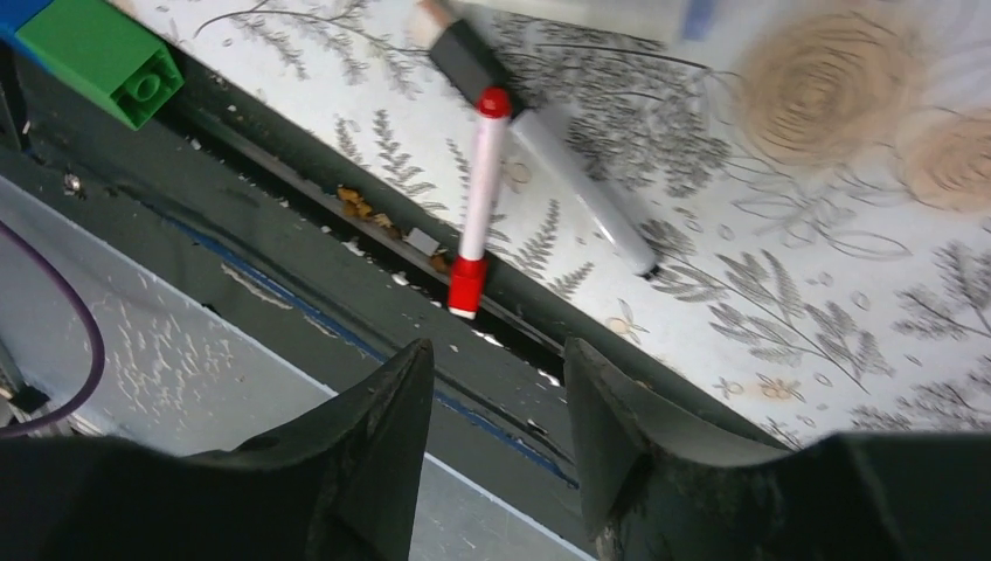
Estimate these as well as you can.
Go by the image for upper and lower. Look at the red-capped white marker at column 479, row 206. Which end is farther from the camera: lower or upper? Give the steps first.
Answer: Ends: upper column 499, row 88; lower column 461, row 317
Axis, lower to upper (right, down, forward): [0.14, -0.62, -0.77]
Result: the lower end
